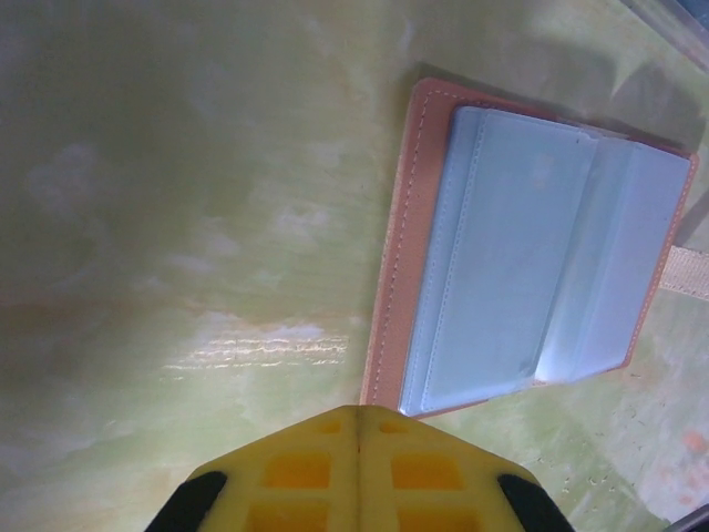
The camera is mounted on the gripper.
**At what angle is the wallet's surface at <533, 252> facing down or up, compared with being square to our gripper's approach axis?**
Up by 9°.

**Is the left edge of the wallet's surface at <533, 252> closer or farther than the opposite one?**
Closer.

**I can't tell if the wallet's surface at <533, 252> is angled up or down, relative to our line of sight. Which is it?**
Down.

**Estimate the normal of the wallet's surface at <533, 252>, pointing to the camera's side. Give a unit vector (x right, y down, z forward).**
[0.45, 0.30, -0.84]

